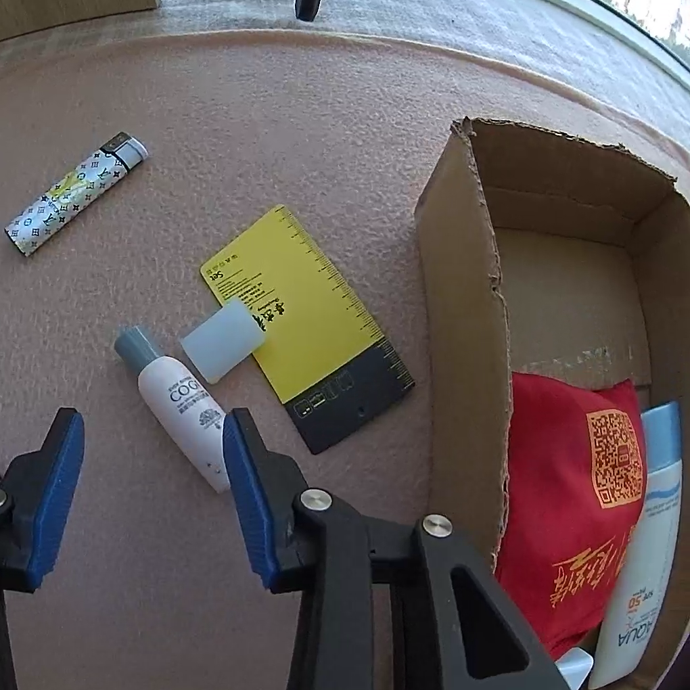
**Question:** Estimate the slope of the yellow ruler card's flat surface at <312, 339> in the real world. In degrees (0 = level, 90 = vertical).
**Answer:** 2 degrees

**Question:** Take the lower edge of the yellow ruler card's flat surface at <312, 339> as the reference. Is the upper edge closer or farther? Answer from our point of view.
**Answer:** farther

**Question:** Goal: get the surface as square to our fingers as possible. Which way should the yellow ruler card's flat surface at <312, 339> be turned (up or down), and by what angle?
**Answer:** turn it down by 34 degrees

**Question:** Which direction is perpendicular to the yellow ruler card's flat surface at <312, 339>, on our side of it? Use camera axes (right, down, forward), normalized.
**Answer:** [0.16, -0.24, -0.96]

